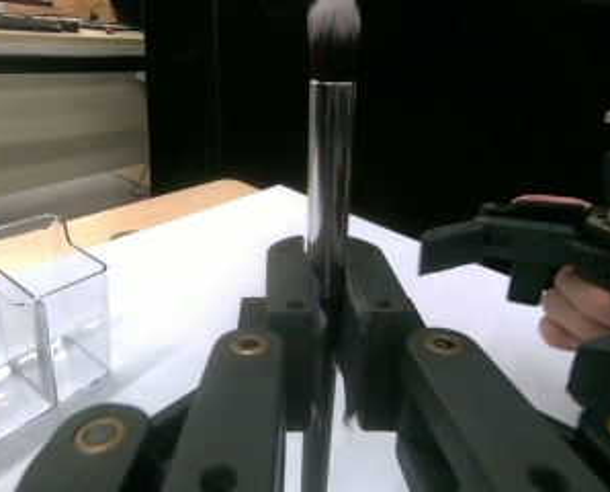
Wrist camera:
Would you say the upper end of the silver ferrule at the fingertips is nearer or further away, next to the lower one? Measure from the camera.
Nearer.

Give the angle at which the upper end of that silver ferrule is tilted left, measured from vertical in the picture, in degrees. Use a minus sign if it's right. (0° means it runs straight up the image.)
-3

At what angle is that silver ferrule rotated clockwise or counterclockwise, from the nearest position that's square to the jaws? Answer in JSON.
{"direction": "clockwise", "degrees": 1}

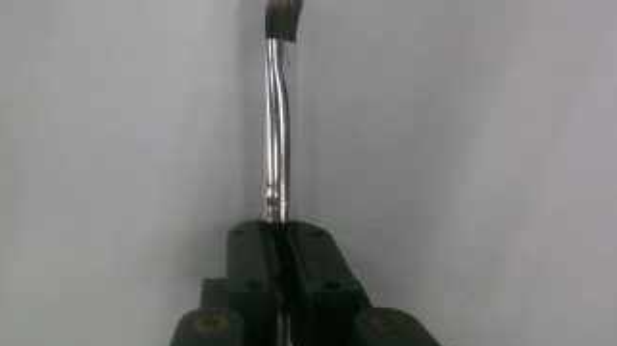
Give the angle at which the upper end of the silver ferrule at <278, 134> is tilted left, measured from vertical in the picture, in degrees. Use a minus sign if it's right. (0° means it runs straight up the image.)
-2

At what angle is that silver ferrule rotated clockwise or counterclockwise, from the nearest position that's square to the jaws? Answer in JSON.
{"direction": "clockwise", "degrees": 1}

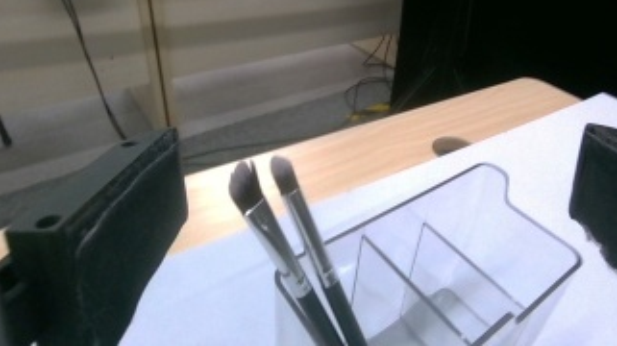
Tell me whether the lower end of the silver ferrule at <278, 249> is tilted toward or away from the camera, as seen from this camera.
Away.

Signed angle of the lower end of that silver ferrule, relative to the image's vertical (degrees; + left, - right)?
-29

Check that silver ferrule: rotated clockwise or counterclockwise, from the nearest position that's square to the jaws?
Counterclockwise.

